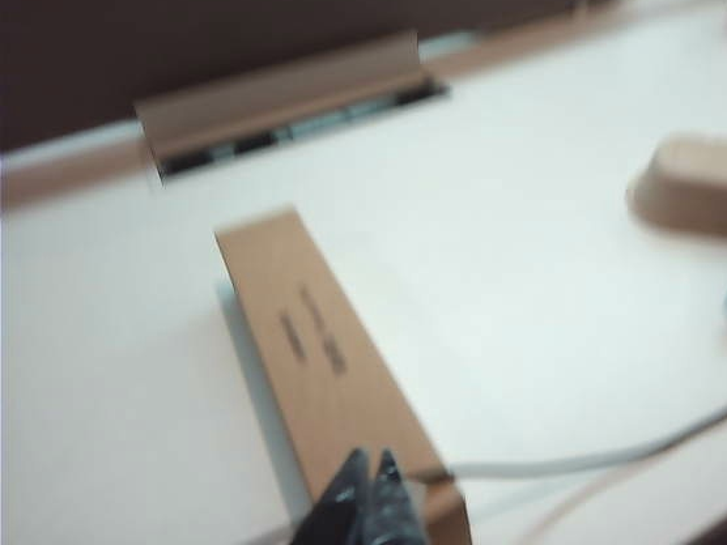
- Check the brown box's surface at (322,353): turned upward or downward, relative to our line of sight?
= up
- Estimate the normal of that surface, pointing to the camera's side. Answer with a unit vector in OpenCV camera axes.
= (-0.15, -0.74, -0.66)
